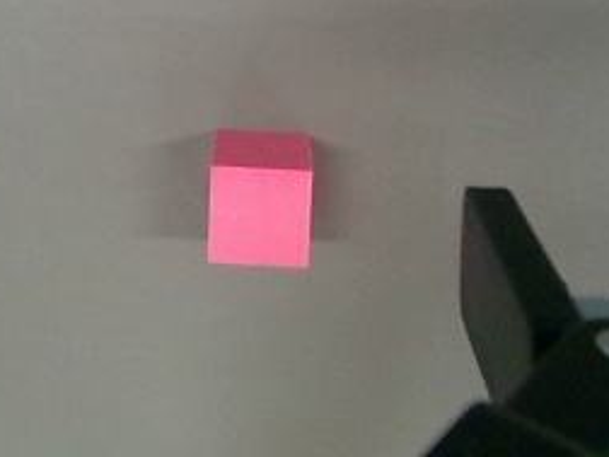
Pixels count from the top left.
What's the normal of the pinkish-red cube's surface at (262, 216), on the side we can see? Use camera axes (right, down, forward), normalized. (0.04, 0.44, -0.90)
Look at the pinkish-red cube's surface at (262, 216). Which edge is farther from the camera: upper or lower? lower
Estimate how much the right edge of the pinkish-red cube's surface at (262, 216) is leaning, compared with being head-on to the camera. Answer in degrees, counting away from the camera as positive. 0
